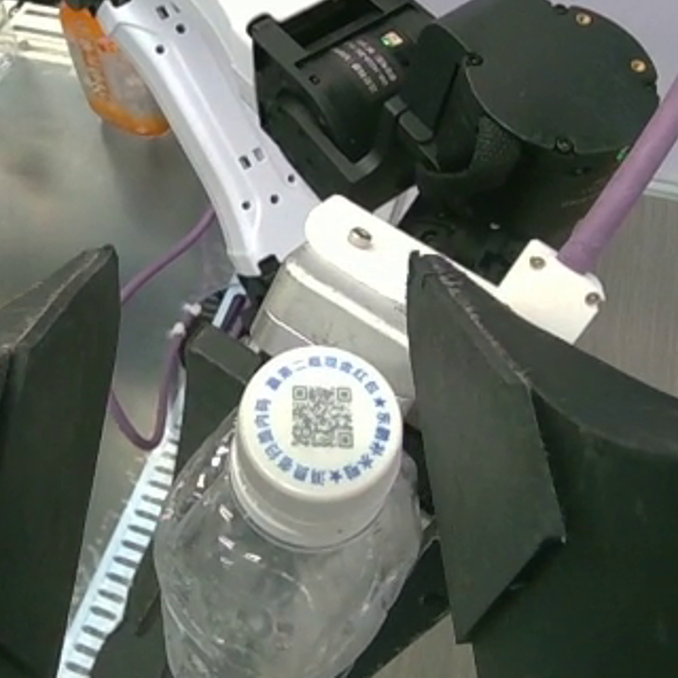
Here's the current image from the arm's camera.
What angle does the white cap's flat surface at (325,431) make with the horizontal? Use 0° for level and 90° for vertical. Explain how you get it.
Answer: Normal (right, down, forward): (0.09, -0.44, -0.89)
Up: (-0.03, -0.49, -0.87)
Result: 7 degrees
